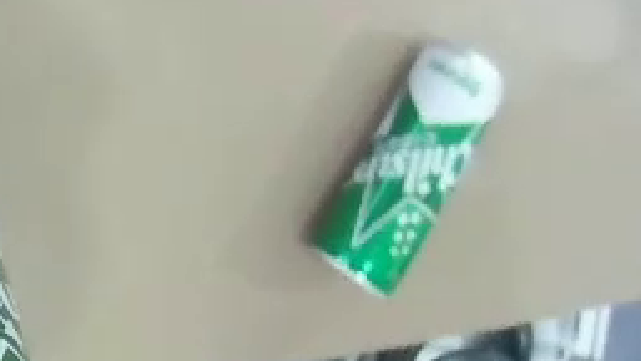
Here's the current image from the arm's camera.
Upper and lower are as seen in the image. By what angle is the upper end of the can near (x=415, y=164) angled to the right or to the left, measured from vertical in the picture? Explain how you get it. Ends: upper (x=476, y=50); lower (x=348, y=274)
Result: 30° right
